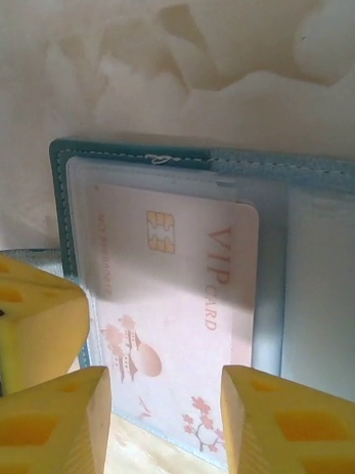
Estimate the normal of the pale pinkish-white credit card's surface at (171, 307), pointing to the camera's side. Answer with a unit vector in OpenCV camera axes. [-0.52, 0.25, -0.82]
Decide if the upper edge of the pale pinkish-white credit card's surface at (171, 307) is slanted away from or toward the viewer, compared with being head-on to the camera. toward the viewer
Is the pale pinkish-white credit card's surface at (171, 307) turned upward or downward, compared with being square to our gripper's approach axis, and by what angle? upward by 9°
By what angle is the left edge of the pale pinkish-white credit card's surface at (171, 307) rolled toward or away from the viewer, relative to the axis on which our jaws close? away from the viewer by 33°
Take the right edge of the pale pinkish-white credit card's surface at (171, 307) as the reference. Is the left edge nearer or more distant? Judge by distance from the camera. more distant
